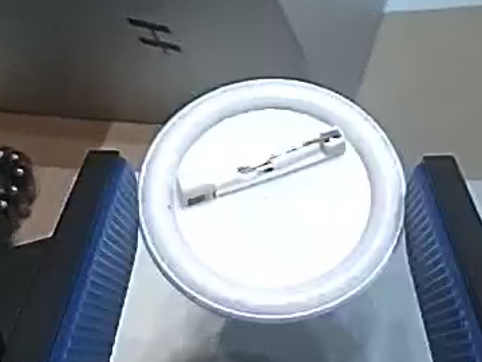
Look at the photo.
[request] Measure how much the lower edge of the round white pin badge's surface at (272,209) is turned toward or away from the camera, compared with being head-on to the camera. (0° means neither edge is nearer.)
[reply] toward by 20°
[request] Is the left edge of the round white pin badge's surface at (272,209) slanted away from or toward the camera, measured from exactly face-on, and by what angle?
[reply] away by 13°
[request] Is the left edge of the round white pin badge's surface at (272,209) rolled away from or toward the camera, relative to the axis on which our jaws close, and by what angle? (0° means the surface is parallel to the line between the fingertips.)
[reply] away by 12°
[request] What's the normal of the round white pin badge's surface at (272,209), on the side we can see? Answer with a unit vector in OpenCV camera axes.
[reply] (-0.24, -0.36, -0.90)
